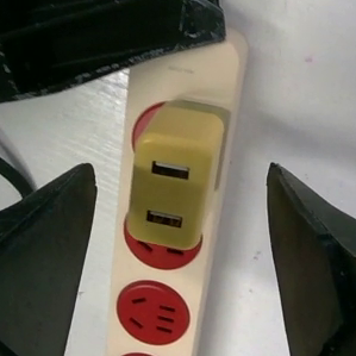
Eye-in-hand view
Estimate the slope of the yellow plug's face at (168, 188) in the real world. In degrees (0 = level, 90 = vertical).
1°
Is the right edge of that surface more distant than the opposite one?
no
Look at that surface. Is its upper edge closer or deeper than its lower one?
closer
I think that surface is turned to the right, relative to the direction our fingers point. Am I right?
no
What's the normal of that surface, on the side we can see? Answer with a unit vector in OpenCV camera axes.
[-0.23, 0.39, -0.89]
